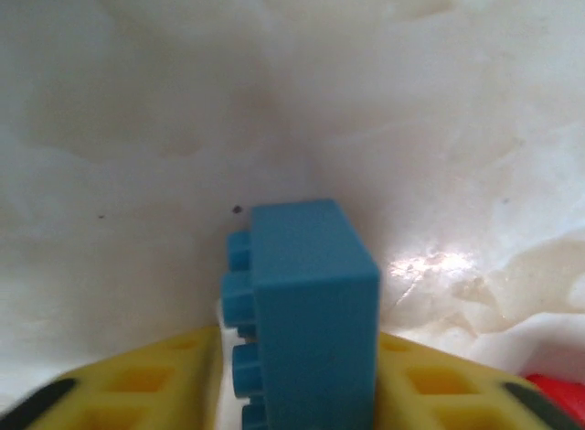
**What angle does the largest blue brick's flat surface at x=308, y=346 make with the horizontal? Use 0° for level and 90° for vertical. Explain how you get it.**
Normal (right, down, forward): [0.13, 0.38, -0.91]
Up: [0.12, 0.37, -0.92]
Result: 1 deg.

